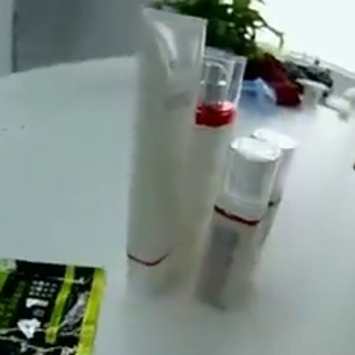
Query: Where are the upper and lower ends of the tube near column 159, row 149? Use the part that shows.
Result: column 178, row 11 and column 144, row 291
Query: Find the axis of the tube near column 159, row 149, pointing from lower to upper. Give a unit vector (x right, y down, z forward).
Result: [0.13, -0.89, -0.44]
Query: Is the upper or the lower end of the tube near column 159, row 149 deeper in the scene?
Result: lower
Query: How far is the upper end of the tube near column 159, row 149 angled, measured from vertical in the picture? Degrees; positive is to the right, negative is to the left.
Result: 7
